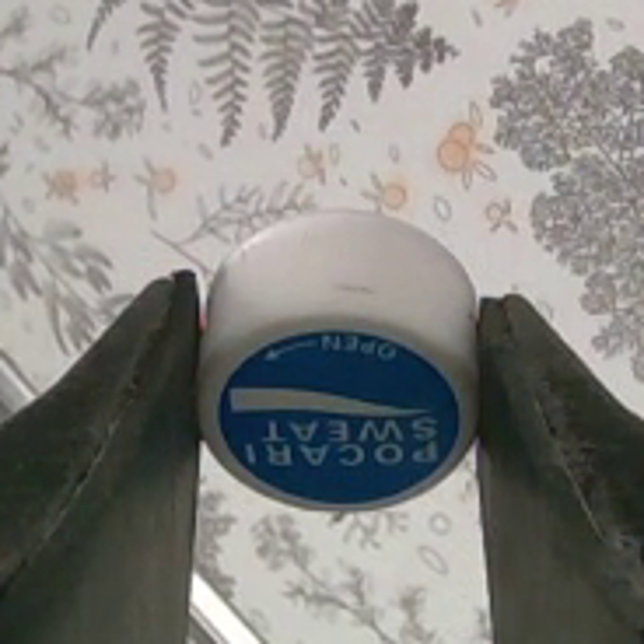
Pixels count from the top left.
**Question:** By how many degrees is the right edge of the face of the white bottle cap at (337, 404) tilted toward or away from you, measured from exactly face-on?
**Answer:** 0°

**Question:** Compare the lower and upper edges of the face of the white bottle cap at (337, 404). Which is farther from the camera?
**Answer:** lower

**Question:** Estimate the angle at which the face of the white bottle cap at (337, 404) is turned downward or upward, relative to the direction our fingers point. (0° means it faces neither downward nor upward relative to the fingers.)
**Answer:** up by 24°

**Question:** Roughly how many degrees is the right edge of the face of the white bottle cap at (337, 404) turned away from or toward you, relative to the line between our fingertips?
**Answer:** away by 1°

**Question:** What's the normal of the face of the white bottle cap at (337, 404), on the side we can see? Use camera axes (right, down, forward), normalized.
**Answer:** x=-0.01, y=0.55, z=-0.84

